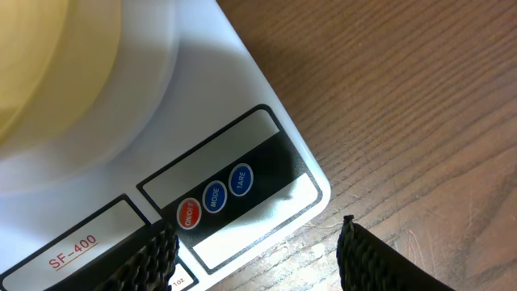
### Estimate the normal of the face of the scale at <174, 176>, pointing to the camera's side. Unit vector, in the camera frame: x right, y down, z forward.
x=0.13, y=0.14, z=-0.98

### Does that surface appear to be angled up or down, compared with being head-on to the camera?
down

